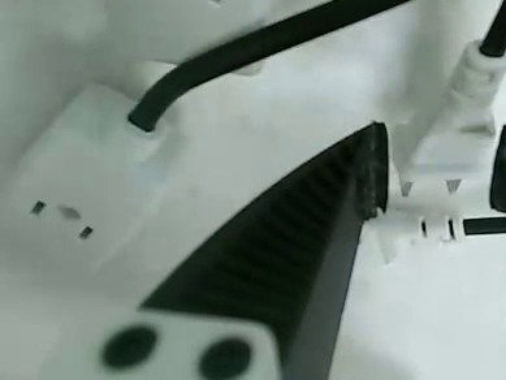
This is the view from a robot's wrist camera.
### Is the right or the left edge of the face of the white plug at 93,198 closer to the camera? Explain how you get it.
Normal (right, down, forward): [-0.25, 0.63, -0.73]
Result: right

